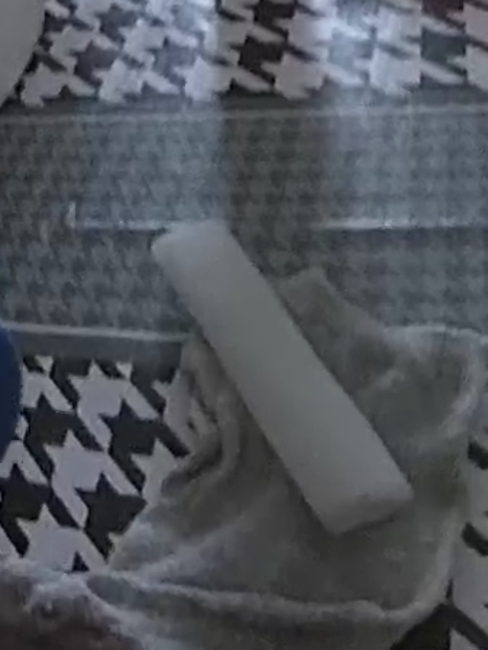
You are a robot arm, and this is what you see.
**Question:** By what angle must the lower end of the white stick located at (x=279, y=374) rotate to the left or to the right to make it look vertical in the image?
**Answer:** turn it 32 deg to the left

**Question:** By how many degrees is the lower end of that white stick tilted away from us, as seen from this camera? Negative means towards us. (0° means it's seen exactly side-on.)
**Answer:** -38

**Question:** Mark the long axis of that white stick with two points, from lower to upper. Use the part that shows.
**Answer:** (x=377, y=525) and (x=185, y=220)

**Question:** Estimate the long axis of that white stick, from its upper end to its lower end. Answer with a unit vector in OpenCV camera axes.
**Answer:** (0.39, 0.65, -0.65)

